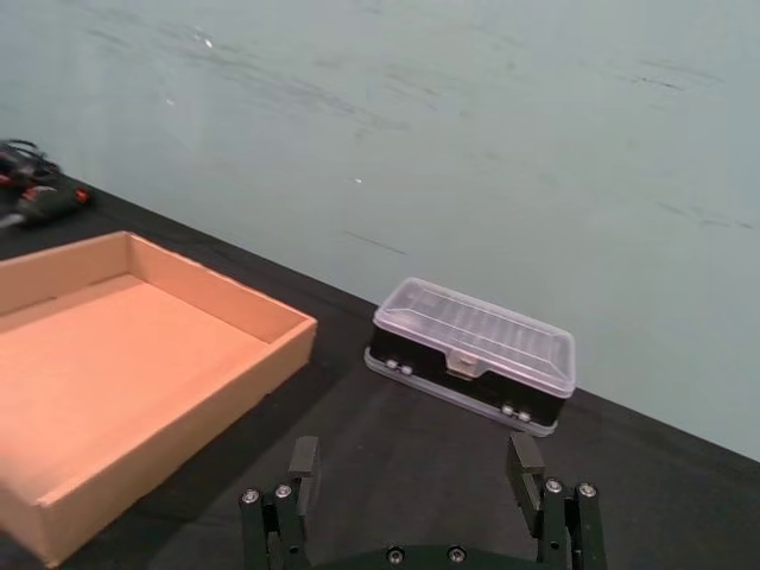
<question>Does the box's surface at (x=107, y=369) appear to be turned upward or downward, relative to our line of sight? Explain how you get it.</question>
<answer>Normal (right, down, forward): [0.23, -0.87, -0.44]
Result: upward</answer>
